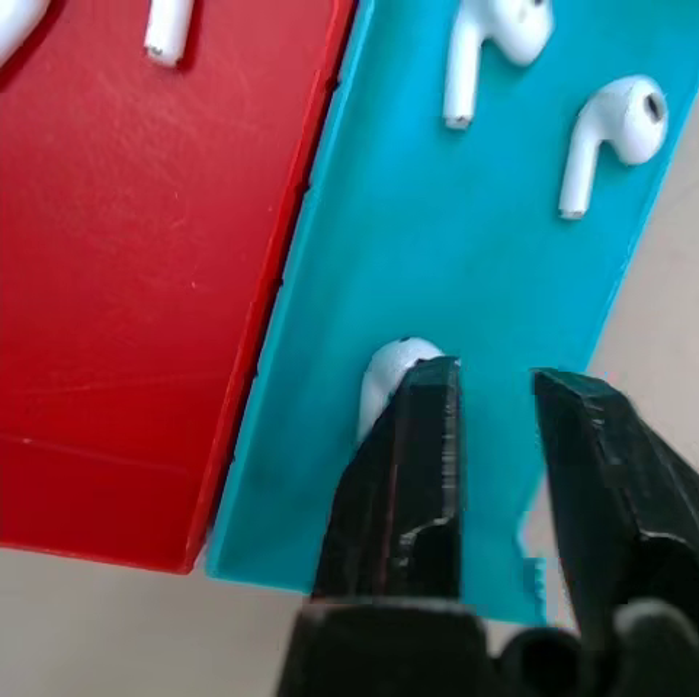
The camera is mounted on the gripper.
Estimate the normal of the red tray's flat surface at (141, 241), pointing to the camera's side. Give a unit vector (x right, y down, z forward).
(0.05, 0.26, -0.96)
